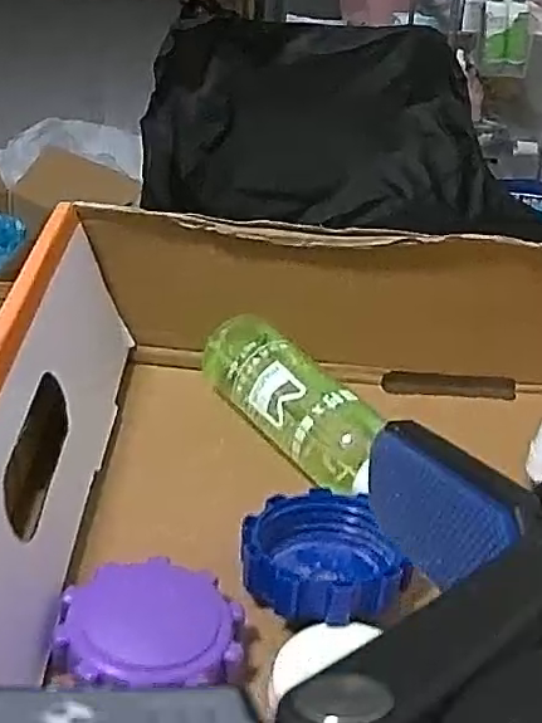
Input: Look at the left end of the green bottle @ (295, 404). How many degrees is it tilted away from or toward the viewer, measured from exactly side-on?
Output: away by 36 degrees
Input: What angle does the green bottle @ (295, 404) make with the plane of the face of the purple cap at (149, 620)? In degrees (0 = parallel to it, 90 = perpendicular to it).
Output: 5 degrees
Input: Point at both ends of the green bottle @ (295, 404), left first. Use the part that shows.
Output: (215, 328) and (374, 479)
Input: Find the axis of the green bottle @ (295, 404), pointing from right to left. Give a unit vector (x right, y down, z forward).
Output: (-0.58, -0.53, 0.62)
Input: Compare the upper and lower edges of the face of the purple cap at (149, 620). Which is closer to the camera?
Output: lower
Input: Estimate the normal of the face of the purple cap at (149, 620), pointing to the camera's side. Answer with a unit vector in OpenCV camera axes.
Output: (0.04, -0.83, -0.55)
